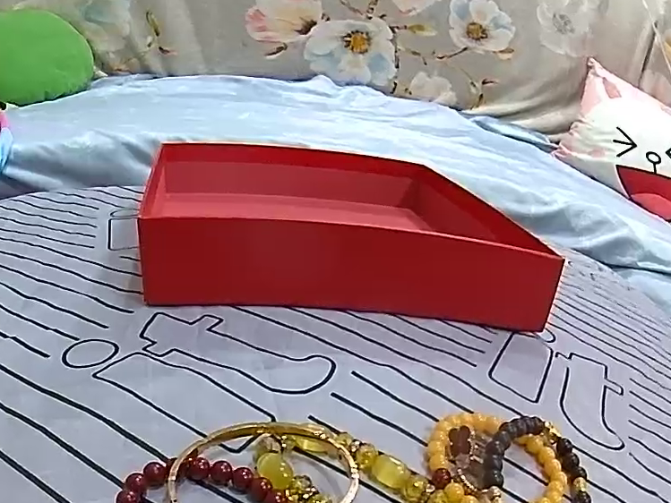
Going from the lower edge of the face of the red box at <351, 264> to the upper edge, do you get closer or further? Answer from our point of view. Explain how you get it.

Normal (right, down, forward): x=0.23, y=0.39, z=-0.89
Result: Closer

